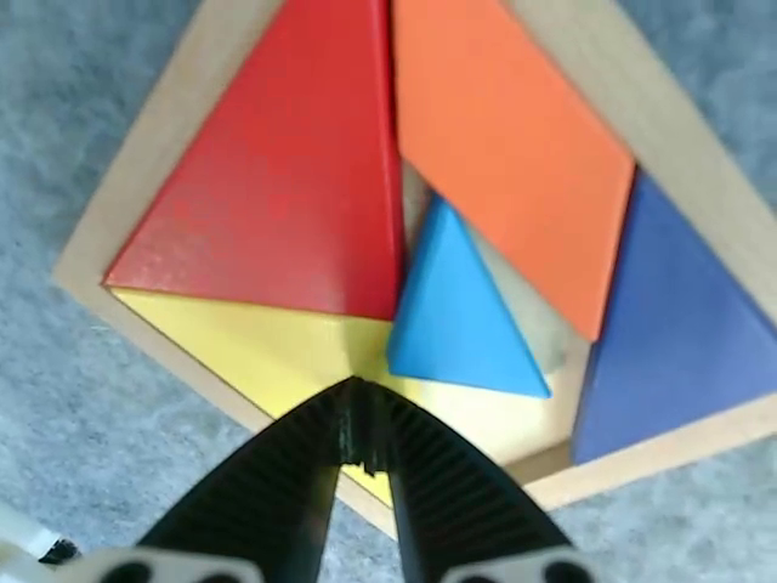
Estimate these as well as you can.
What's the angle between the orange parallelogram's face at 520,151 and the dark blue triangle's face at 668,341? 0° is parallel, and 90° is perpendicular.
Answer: 2°
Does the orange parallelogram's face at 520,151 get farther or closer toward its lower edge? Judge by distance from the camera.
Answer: Farther
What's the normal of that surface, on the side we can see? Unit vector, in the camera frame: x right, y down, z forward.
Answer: [-0.23, 0.54, -0.81]
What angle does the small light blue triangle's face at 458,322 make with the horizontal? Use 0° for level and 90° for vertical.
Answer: 9°
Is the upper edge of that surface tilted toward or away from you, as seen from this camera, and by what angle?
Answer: 36° toward
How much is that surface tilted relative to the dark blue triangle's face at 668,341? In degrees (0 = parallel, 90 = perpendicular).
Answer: 9°
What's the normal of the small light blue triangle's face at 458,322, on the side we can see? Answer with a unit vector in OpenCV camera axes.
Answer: [-0.11, 0.54, -0.83]
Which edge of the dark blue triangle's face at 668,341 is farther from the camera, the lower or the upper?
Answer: Lower
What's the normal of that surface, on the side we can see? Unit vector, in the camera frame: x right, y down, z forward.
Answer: [-0.25, 0.56, -0.79]
